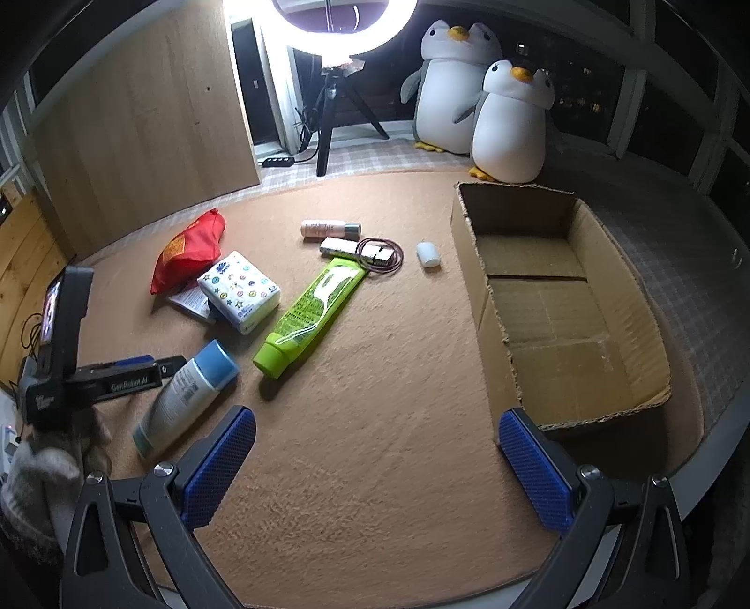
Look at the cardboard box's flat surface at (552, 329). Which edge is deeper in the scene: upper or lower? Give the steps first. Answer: Normal (right, down, forward): x=-0.07, y=-0.59, z=-0.80
Result: upper
